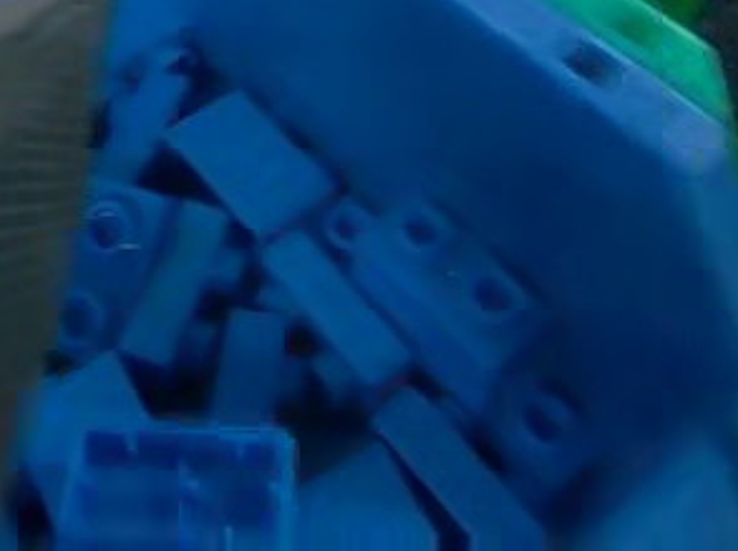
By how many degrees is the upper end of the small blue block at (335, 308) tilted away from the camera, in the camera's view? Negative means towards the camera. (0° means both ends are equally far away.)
20
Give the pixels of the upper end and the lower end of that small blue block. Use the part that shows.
(276, 239) and (396, 380)
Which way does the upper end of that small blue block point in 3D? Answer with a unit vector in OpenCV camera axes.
[-0.64, -0.69, 0.35]
